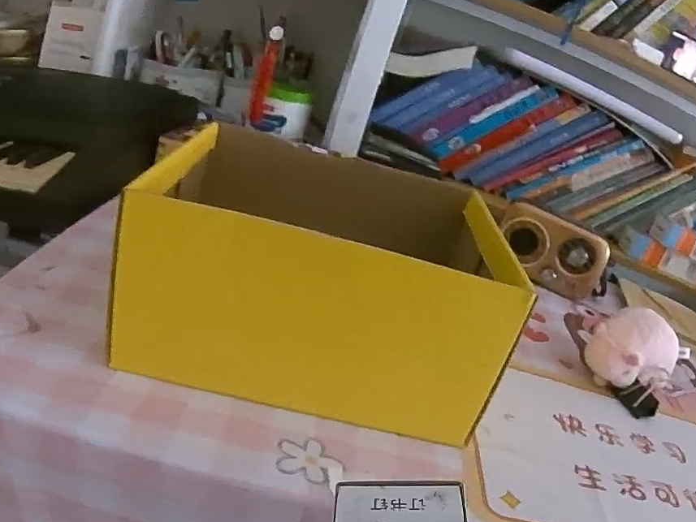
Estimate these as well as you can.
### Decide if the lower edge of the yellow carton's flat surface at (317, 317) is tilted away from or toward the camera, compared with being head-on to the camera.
Away

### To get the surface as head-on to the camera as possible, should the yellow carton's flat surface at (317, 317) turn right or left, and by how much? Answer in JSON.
{"turn": "right", "degrees": 4}

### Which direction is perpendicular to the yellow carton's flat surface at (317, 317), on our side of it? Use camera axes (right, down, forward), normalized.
[-0.03, 0.39, -0.92]

